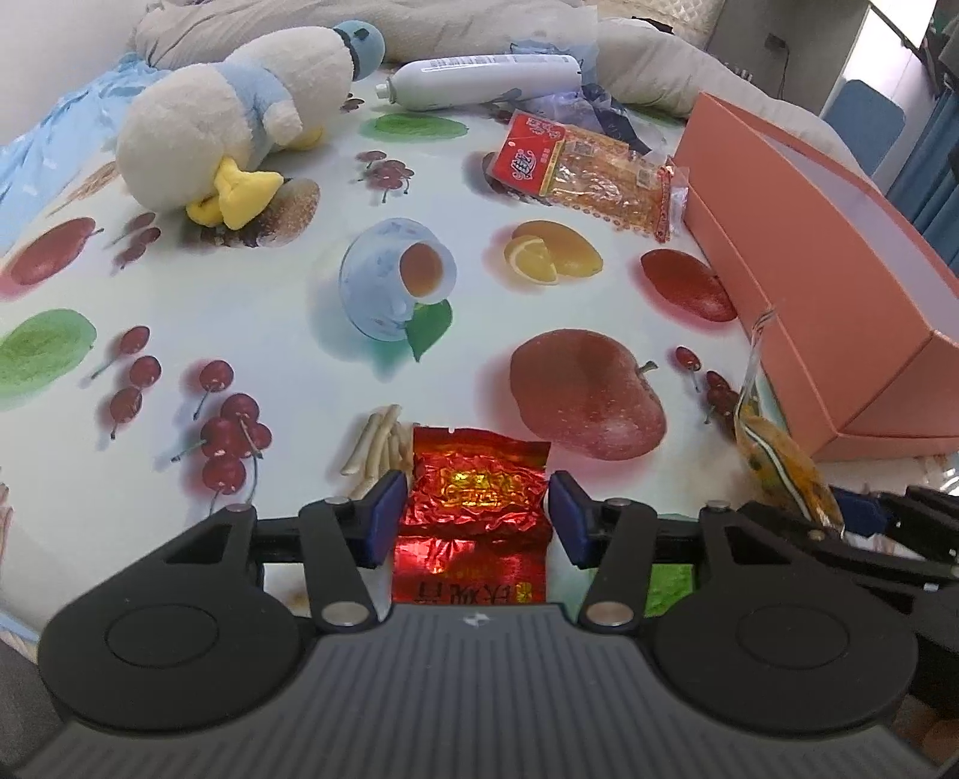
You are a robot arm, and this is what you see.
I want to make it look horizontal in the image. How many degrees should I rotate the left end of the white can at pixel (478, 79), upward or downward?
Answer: turn it 5° upward
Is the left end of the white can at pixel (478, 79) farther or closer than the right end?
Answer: closer
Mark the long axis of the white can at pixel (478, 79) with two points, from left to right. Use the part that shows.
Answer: (376, 94) and (581, 75)
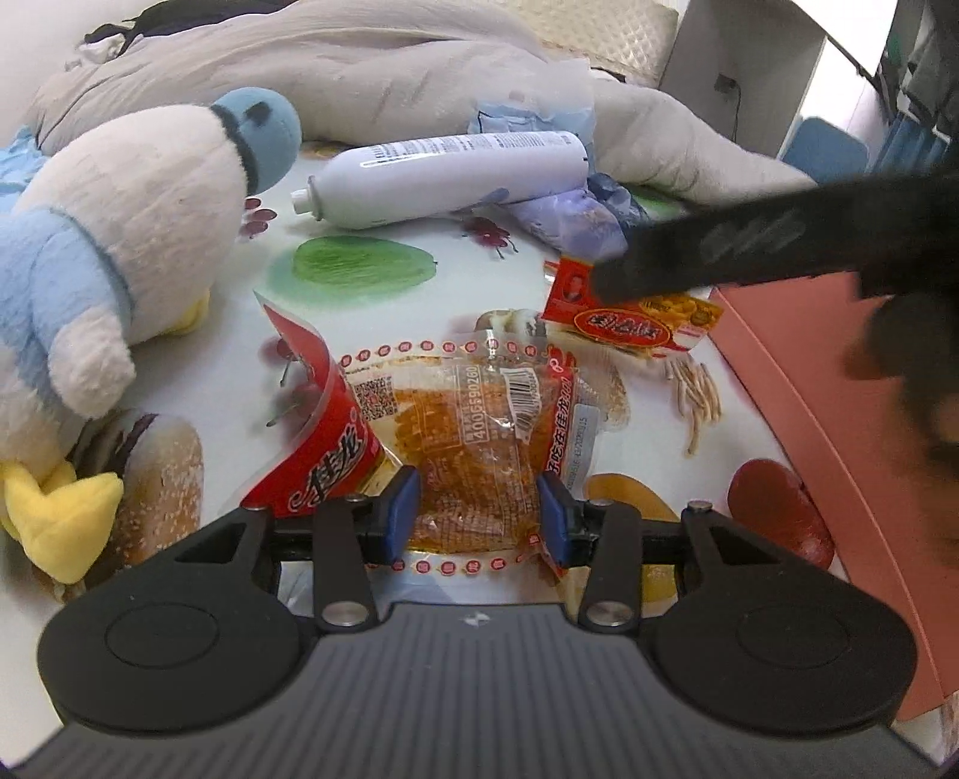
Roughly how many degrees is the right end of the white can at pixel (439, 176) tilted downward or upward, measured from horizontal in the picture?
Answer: 9° upward
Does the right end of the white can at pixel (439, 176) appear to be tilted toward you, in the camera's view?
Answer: no
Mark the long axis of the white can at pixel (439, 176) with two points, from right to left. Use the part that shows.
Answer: (587, 161) and (293, 206)
